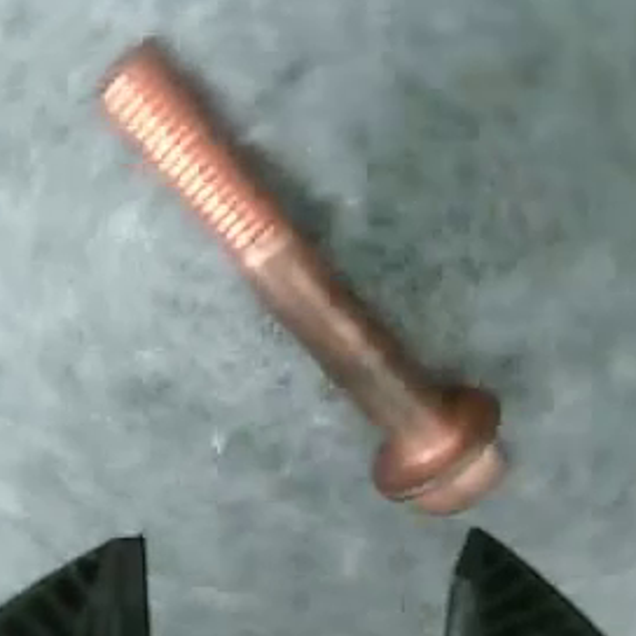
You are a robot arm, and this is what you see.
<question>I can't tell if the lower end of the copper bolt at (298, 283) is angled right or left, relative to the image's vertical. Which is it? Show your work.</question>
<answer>Ends: lower (477, 499); upper (117, 63)
Result: Right</answer>
